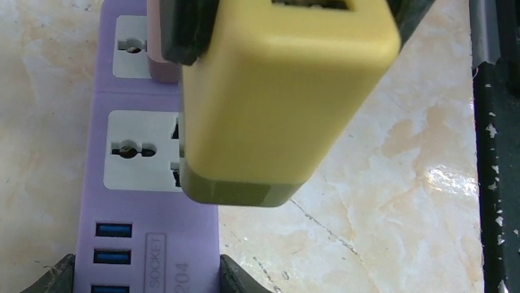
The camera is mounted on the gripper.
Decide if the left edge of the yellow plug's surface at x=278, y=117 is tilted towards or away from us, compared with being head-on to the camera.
Towards

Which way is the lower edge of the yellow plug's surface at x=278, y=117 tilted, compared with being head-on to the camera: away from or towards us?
Away

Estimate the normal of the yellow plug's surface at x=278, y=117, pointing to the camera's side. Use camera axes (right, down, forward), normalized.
(0.15, 0.74, -0.66)

